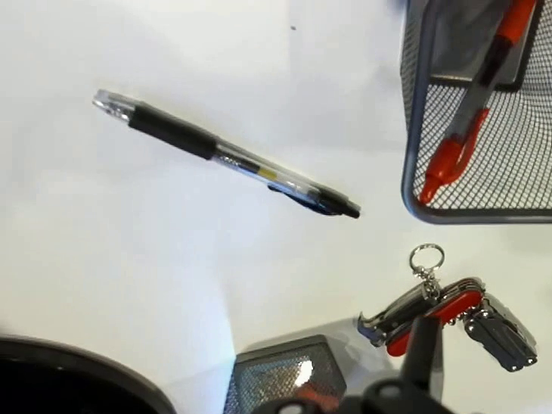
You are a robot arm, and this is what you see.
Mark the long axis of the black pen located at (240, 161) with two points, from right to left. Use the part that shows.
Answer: (359, 216) and (95, 95)
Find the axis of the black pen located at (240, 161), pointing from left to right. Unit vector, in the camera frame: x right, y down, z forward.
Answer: x=0.88, y=0.38, z=0.29
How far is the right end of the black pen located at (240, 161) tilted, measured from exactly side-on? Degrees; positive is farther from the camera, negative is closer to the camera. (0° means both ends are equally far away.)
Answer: 13
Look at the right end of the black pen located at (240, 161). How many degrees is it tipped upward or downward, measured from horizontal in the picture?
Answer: 25 degrees downward.
